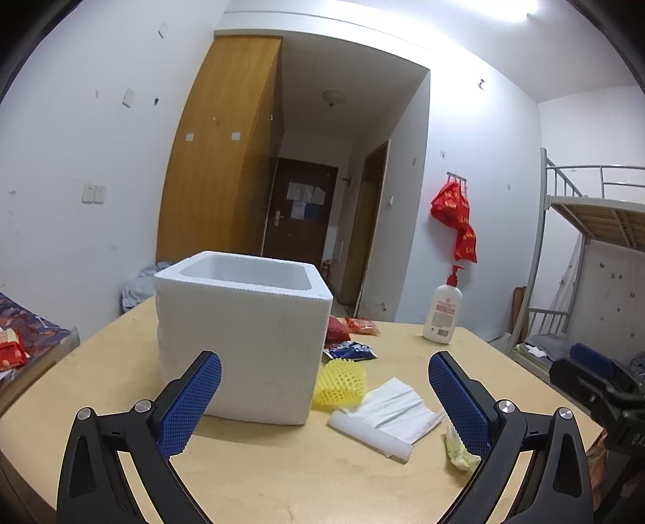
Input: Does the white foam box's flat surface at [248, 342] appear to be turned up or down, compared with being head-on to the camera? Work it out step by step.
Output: Normal (right, down, forward): (0.14, 0.17, -0.98)
Result: down
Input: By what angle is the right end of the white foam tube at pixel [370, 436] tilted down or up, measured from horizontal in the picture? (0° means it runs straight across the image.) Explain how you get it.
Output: Ends: right [411, 454]; left [331, 415]
Result: down by 26 degrees
